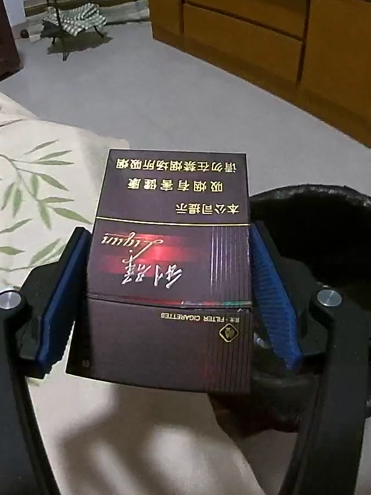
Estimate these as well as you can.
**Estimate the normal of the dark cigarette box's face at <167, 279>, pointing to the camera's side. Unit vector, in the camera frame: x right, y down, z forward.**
x=0.01, y=-0.38, z=-0.92

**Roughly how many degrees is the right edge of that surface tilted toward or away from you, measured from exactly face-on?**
2° toward me

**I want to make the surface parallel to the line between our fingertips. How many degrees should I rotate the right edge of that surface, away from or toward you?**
turn it 3° away from me

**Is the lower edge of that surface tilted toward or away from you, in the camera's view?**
toward me

